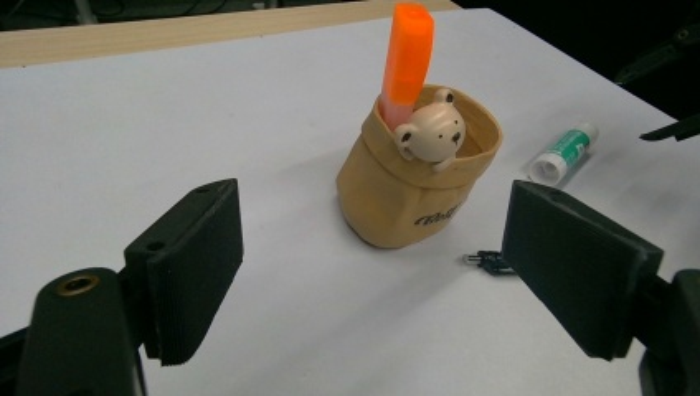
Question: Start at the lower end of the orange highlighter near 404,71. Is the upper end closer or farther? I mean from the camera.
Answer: Closer

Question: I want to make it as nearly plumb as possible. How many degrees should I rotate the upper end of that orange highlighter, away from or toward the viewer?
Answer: Turn it toward the viewer by 2 degrees

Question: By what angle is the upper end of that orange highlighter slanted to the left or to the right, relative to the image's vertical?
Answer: To the right by 13 degrees

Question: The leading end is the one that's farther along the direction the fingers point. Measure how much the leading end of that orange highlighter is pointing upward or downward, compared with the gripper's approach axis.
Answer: Downward by 61 degrees

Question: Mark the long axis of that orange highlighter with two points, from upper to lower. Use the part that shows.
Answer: 419,4 and 391,130

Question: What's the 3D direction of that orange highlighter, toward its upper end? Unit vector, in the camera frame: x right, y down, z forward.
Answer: (0.10, -0.69, -0.72)

